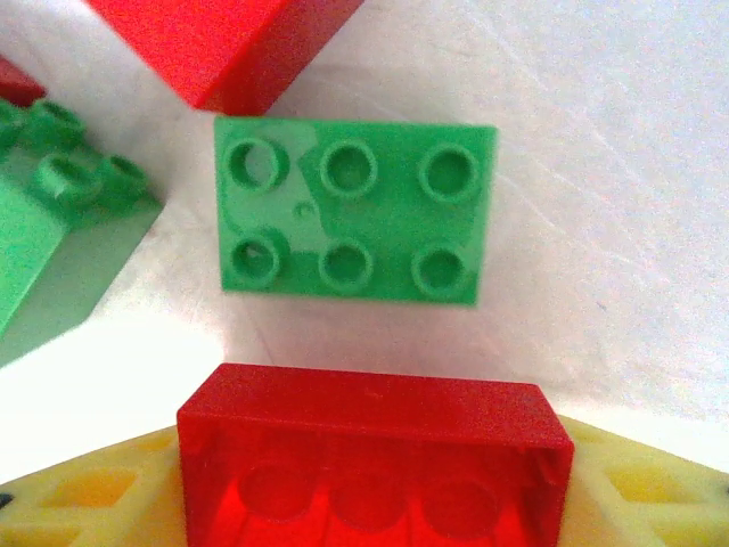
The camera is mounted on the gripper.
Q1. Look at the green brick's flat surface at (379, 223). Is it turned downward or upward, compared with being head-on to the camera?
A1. Down

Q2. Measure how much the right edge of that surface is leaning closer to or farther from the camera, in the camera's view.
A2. Closer by 1°

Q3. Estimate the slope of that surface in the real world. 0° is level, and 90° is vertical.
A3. 1°

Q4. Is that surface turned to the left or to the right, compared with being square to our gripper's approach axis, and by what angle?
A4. Left by 3°

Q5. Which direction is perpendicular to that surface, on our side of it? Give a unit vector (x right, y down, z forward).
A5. x=-0.05, y=0.26, z=-0.97

